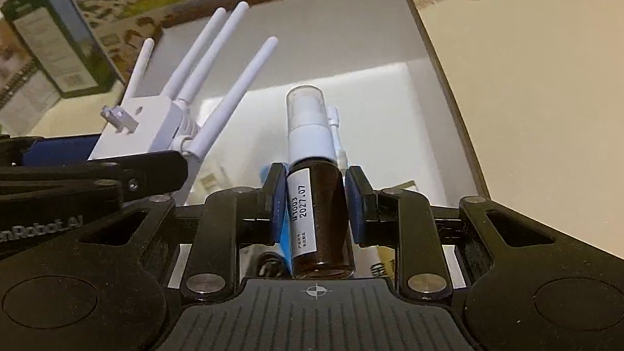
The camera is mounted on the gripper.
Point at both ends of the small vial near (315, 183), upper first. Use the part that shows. (305, 85) and (326, 280)
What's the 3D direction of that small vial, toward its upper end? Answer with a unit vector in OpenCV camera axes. x=-0.08, y=-0.75, z=0.66
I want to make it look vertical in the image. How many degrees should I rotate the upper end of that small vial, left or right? Turn it right by 6°.
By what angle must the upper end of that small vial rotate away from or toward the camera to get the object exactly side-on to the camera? Turn it toward the camera by 43°.
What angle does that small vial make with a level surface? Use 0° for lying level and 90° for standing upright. 8°.
